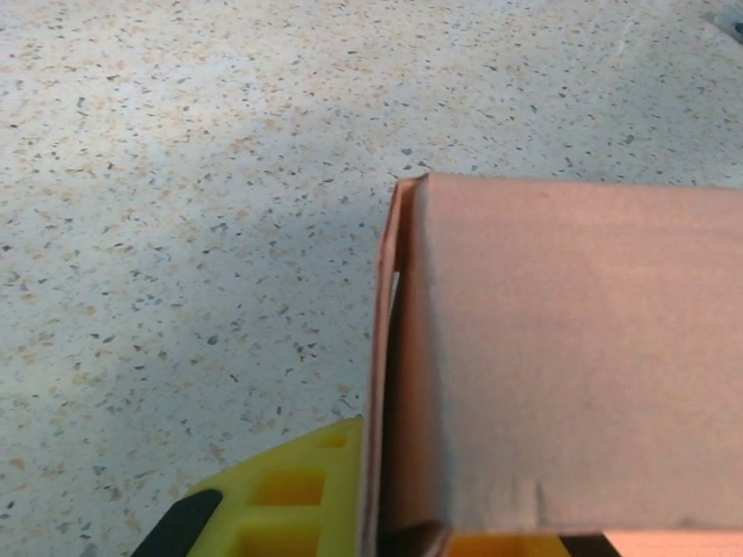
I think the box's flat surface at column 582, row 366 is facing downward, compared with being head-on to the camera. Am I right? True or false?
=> false
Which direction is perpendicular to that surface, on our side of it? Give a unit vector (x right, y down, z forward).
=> (0.01, -0.52, -0.86)
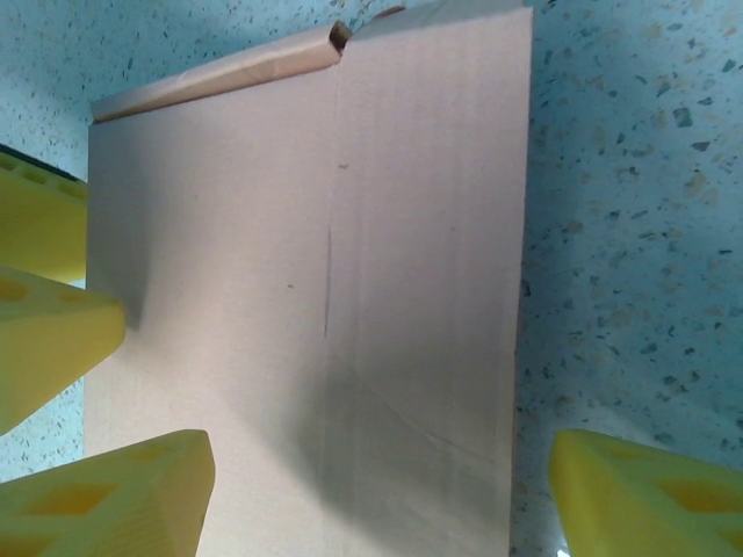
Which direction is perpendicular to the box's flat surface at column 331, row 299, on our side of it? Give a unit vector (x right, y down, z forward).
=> (-0.50, 0.00, -0.86)
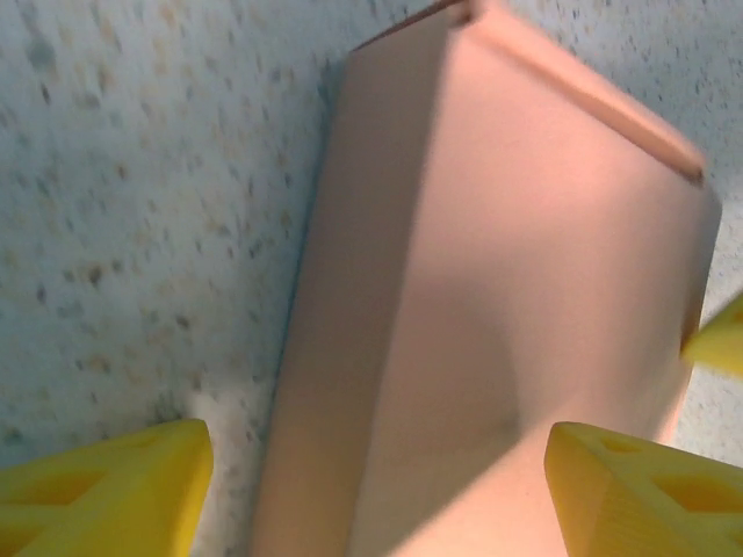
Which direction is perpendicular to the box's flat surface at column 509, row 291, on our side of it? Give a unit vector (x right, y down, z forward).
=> (0.55, 0.15, -0.82)
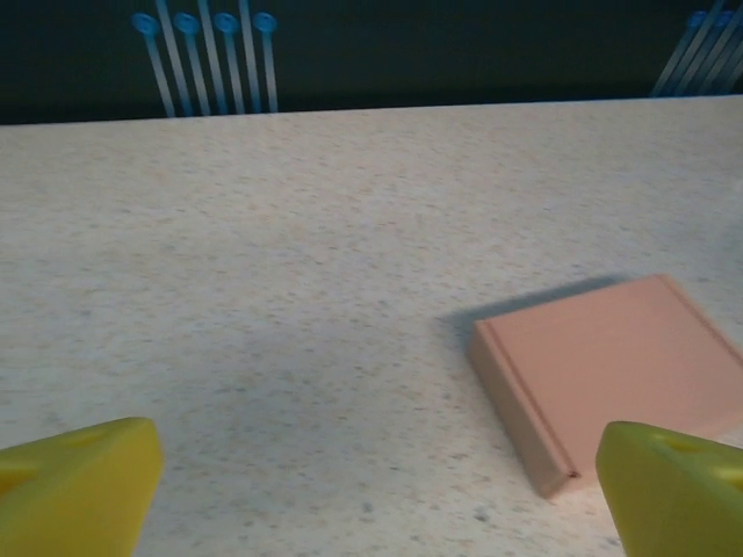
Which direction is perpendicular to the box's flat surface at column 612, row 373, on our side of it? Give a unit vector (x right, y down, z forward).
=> (0.06, -0.63, -0.77)
